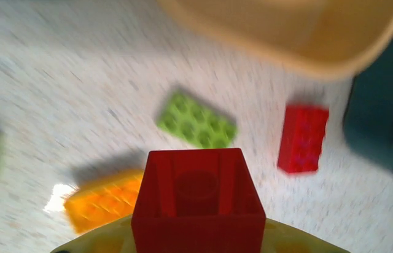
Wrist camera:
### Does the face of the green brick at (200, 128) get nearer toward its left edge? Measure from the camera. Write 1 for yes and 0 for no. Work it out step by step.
Normal (right, down, forward): x=0.25, y=0.21, z=-0.95
Result: 1

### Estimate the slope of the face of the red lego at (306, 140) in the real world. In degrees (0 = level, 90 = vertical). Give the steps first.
Normal (right, down, forward): x=0.12, y=0.21, z=-0.97
Up: x=0.26, y=0.24, z=-0.93
Result: 9 degrees

